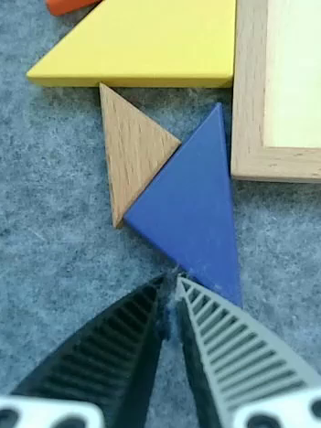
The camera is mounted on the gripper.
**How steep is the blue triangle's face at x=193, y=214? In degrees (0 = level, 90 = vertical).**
3 degrees

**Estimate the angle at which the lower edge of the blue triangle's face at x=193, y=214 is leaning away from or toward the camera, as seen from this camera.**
6 degrees toward the camera

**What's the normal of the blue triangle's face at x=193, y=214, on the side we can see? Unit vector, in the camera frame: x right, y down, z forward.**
x=-0.15, y=-0.11, z=-0.98

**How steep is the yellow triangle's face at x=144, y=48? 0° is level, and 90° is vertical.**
2 degrees

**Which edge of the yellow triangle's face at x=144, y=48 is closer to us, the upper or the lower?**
The lower edge

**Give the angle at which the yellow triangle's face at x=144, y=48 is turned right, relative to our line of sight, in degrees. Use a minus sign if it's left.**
-13

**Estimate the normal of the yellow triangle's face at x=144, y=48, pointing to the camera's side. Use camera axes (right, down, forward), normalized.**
x=-0.18, y=-0.10, z=-0.98

